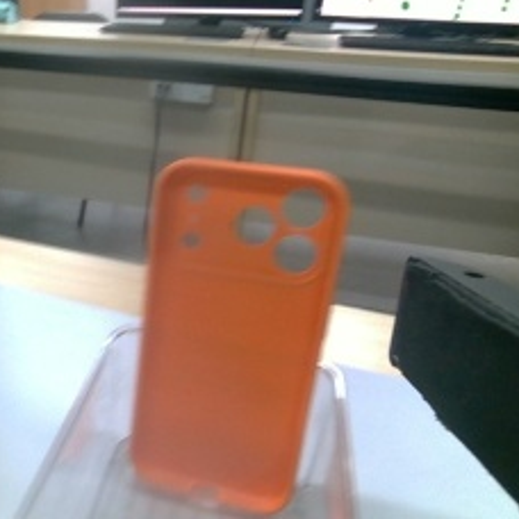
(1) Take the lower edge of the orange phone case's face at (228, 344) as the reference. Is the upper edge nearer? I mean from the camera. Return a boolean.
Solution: true
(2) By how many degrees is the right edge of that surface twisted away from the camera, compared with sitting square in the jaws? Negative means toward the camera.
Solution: -16
